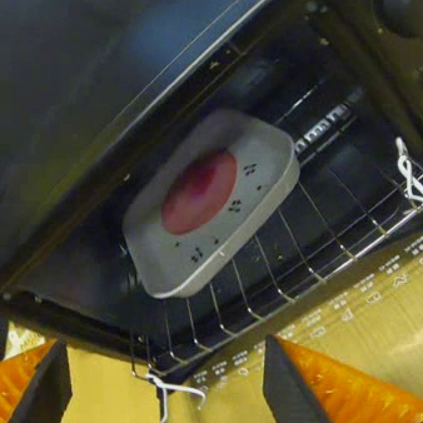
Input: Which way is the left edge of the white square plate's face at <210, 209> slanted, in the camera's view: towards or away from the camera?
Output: Away from the camera.
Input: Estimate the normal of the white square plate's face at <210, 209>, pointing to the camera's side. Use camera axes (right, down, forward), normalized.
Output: (-0.61, -0.47, -0.64)
